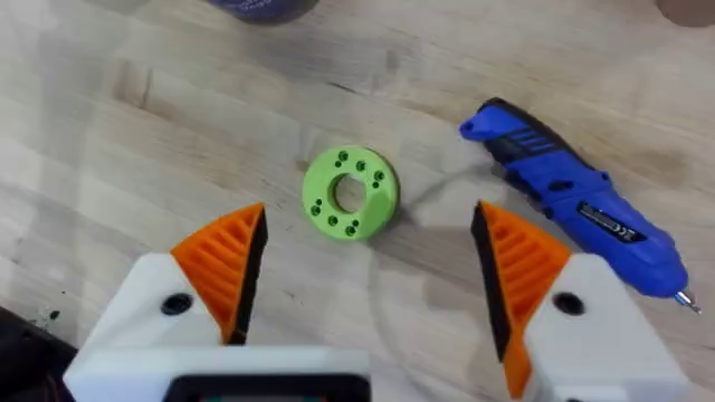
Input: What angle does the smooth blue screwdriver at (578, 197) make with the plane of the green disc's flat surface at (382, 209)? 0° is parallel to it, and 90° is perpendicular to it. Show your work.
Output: Ends: left (479, 106); right (702, 310)
Axis, right to left (right, down, forward): (-0.66, -0.72, 0.22)
Other normal: (-0.24, 0.03, -0.97)
Result: 4°
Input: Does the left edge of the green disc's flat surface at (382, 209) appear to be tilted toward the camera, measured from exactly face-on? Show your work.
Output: Normal (right, down, forward): (-0.24, 0.03, -0.97)
Result: No
